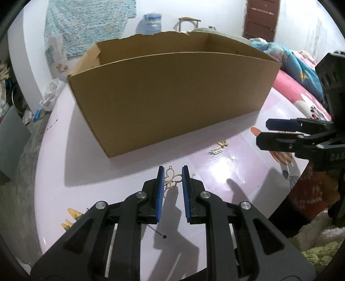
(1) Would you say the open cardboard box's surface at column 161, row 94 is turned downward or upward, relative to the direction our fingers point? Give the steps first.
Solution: Normal (right, down, forward): [0.39, 0.76, -0.52]
Fingers: [0.00, -0.28, 0.96]
Result: Down
